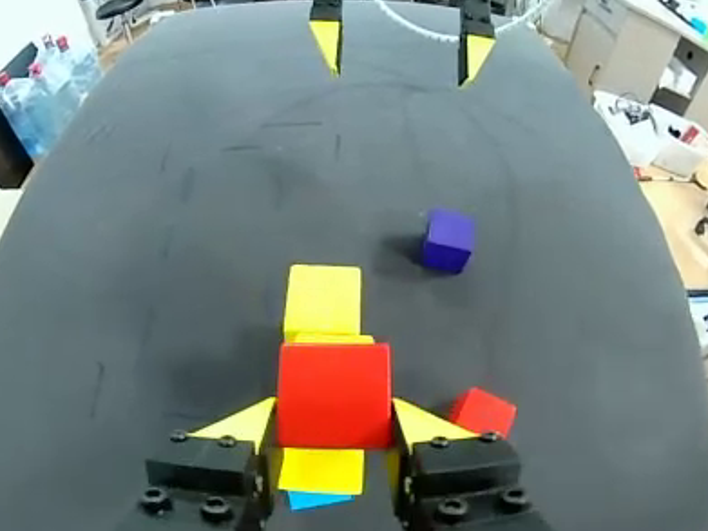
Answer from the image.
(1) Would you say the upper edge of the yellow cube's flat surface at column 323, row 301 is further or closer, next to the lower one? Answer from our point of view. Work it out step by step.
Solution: Normal (right, down, forward): x=0.06, y=-0.52, z=-0.85
Result: Further.
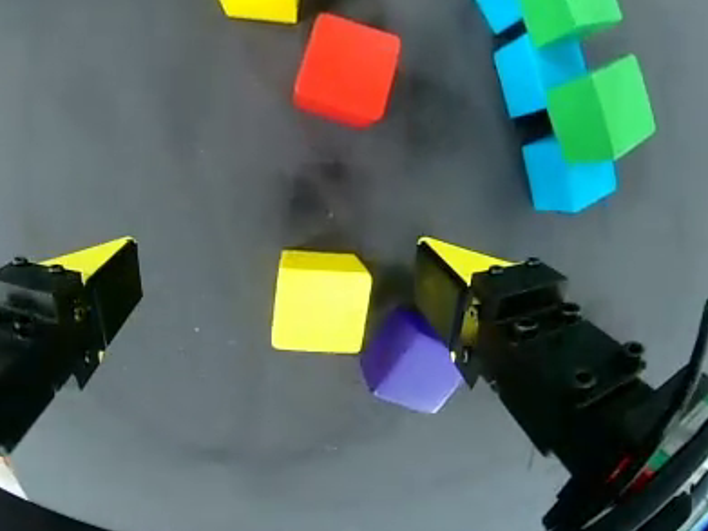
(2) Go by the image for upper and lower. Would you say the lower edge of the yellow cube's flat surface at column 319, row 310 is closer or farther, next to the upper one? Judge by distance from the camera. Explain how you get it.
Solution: Normal (right, down, forward): x=0.15, y=0.22, z=-0.96
Result: Farther.
